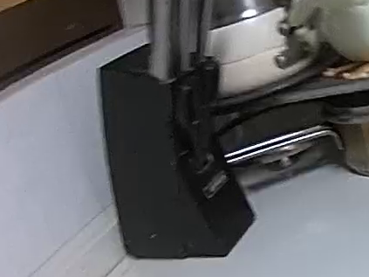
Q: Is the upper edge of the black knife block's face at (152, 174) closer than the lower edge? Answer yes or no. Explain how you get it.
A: Normal (right, down, forward): [-0.57, 0.42, -0.71]
Result: yes
